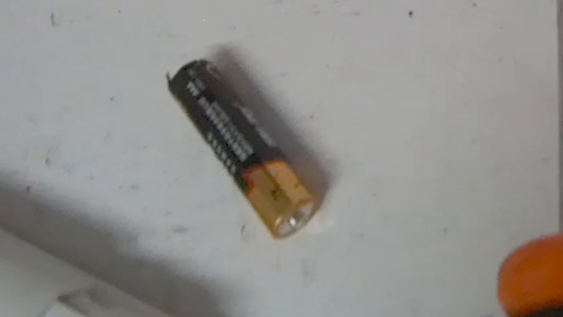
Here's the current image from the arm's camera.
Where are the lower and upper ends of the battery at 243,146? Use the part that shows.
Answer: 301,226 and 184,65
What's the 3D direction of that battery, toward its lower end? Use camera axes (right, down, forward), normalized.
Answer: [0.55, 0.70, -0.46]
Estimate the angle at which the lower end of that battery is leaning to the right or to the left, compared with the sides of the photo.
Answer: To the right by 36°
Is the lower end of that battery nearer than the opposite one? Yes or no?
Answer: Yes
